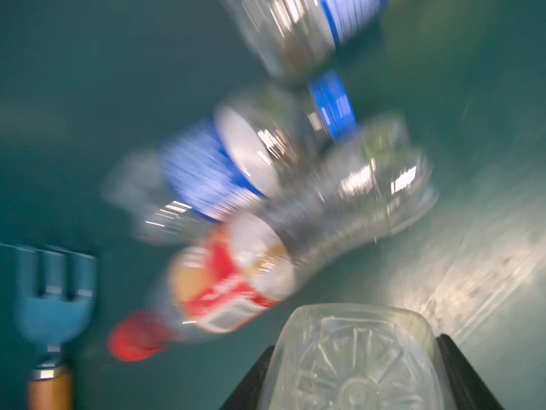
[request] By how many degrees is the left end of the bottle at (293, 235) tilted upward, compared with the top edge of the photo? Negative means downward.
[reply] -35
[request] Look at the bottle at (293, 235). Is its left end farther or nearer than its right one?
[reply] Farther
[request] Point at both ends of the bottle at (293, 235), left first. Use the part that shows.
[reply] (117, 361) and (419, 146)
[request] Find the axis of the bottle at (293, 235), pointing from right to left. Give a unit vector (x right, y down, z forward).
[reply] [-0.78, 0.55, 0.31]
